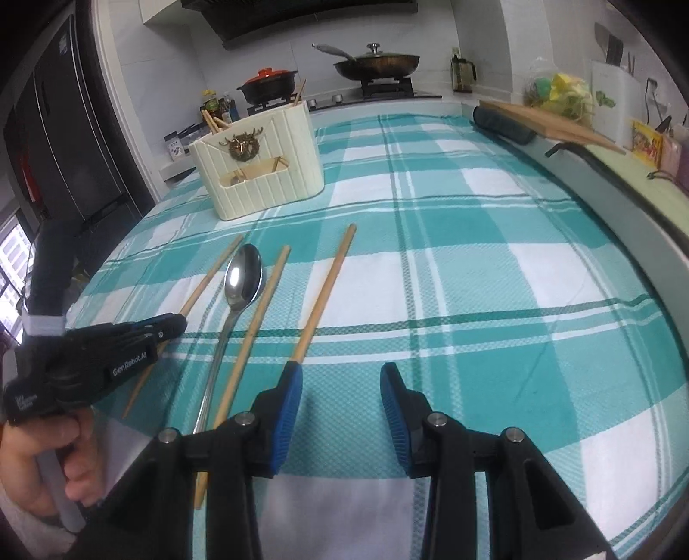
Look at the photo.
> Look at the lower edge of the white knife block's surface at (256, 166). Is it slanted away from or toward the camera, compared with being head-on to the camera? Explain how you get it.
Normal (right, down, forward): [0.08, 0.68, -0.73]
Result: Away from the camera
